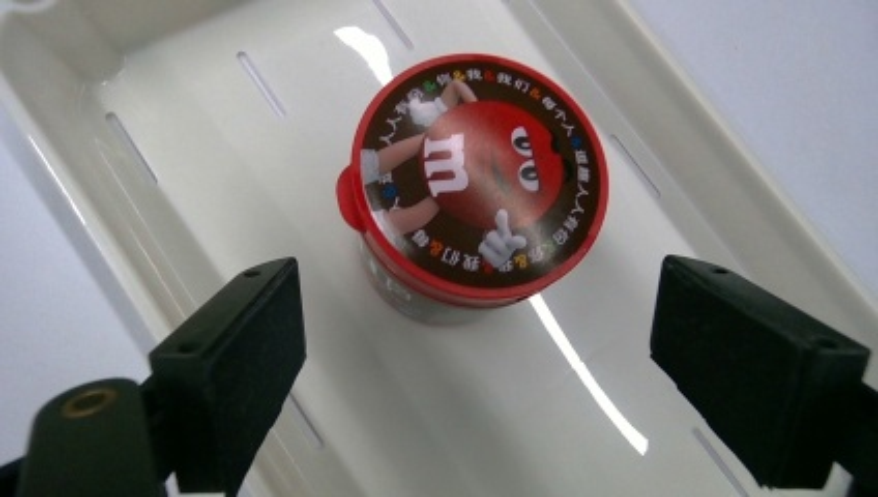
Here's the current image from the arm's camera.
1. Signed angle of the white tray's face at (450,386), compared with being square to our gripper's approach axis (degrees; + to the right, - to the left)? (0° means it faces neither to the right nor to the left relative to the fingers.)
11
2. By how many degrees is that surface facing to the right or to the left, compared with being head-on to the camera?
11 deg to the right.
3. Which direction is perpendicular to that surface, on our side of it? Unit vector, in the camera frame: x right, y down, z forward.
(0.17, -0.21, -0.96)
